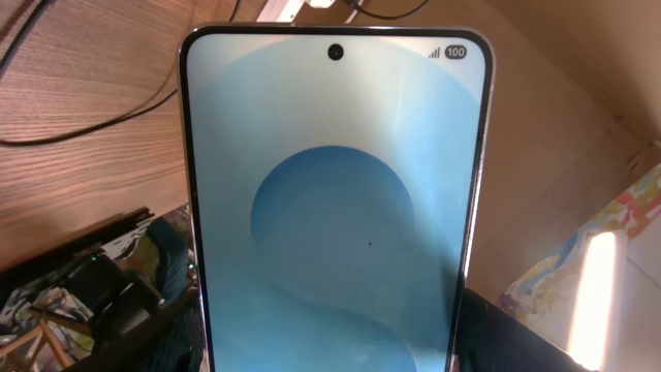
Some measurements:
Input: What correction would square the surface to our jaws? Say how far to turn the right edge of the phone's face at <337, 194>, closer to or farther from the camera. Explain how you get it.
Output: Normal (right, down, forward): [-0.03, 0.26, -0.96]
Line between the fingertips: [1.00, 0.01, 0.00]
Result: Turn it farther from the camera by 1°.
